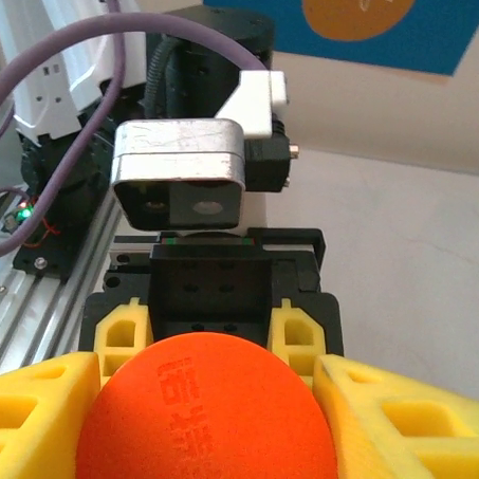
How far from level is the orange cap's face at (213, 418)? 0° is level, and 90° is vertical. 18°
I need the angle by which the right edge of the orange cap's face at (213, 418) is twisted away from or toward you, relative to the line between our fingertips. toward me by 2°
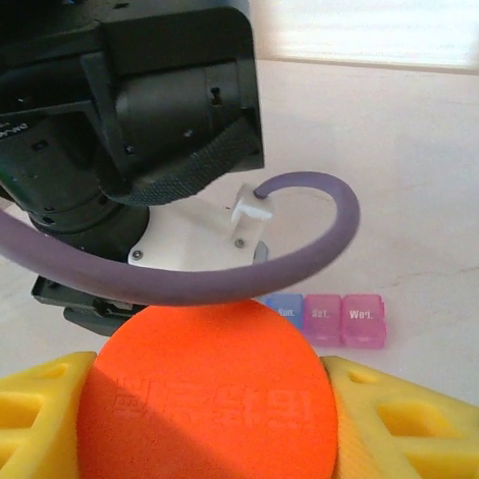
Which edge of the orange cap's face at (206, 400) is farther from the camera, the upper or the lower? the upper edge
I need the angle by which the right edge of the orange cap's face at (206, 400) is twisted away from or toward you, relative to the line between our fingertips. toward me by 2°
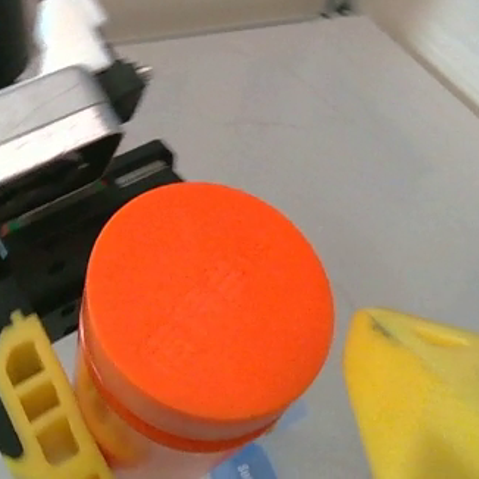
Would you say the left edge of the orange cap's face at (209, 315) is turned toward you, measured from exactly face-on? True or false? true
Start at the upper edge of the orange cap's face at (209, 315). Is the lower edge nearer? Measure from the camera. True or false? true
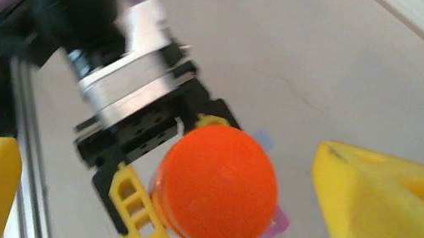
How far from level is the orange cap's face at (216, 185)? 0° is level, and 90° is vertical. 20°
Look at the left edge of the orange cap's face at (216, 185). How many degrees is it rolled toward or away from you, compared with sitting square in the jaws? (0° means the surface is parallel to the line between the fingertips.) toward me by 7°
